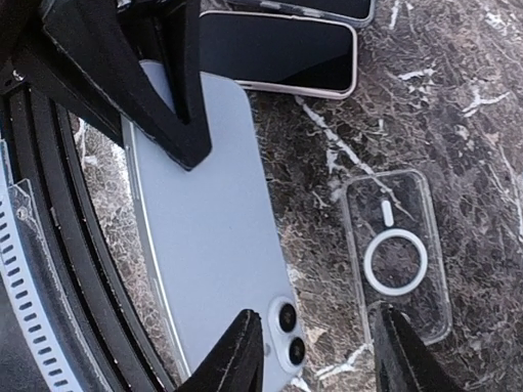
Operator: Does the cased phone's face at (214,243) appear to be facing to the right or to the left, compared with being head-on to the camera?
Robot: to the right
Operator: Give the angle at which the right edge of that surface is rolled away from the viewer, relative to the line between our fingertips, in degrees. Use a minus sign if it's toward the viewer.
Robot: 56
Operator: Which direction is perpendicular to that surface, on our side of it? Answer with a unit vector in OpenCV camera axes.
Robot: x=0.74, y=-0.17, z=-0.66
